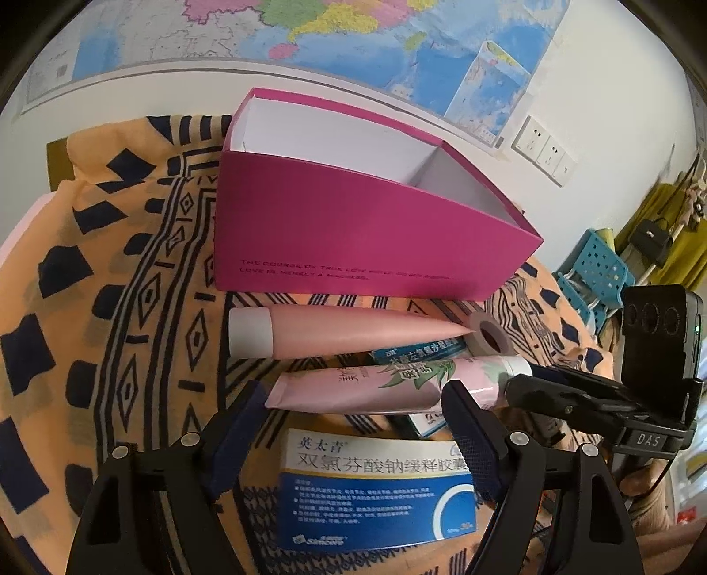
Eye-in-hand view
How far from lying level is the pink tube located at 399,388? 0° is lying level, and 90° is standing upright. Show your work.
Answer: Ends: right 531,369; left 265,394
Axis, left to right (right, down, forward): [0.99, 0.00, 0.16]
Up: [0.33, -0.68, -0.65]
Result: 13°
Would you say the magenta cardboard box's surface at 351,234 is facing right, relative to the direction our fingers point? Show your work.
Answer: Normal (right, down, forward): [0.23, 0.78, -0.59]
Fingers: [-0.01, -0.18, 0.98]
Result: Yes
